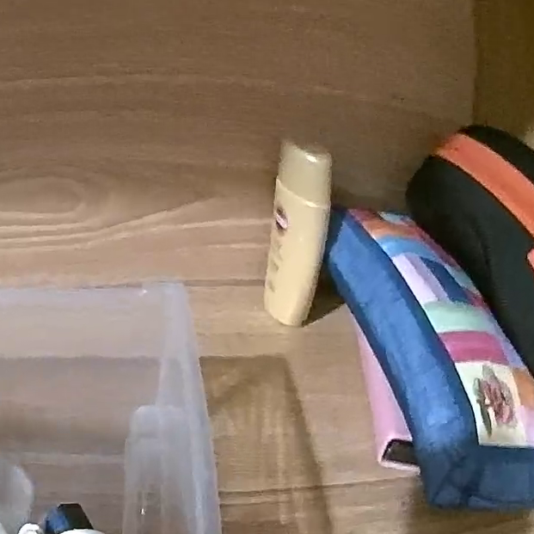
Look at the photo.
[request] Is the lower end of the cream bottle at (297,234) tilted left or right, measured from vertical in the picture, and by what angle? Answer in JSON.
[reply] {"direction": "left", "degrees": 7}
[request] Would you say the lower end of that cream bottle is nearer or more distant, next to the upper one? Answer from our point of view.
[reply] more distant
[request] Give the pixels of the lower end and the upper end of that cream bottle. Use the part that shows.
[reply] (283,324) and (304,143)
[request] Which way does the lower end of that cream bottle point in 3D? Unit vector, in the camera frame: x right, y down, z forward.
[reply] x=-0.14, y=0.87, z=0.47
